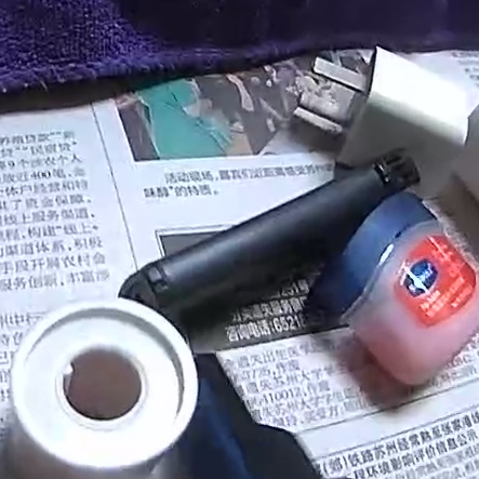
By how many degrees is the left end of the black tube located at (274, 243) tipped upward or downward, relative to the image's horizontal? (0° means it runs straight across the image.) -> 28° downward.
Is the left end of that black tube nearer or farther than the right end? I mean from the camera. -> Nearer.
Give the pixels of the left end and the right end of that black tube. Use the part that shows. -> (130, 317) and (414, 164)
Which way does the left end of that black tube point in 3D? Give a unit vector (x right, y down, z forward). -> (-0.79, 0.39, -0.47)
